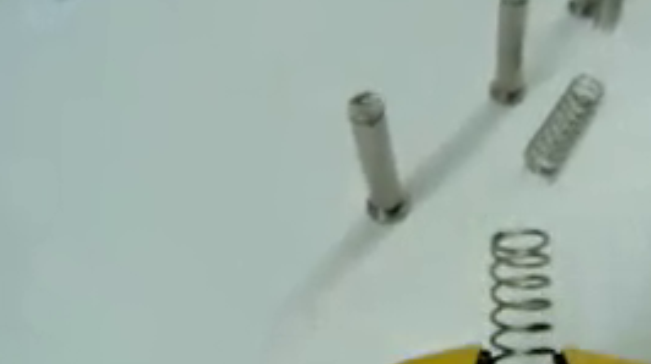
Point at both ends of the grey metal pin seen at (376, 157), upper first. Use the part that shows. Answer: (362, 92) and (392, 221)
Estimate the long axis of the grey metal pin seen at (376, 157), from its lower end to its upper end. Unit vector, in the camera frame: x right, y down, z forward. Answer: (-0.22, -0.56, -0.80)
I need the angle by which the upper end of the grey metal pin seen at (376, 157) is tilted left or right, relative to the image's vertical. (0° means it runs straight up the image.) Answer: left by 13°
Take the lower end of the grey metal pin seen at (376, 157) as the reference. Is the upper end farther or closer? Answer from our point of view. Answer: closer
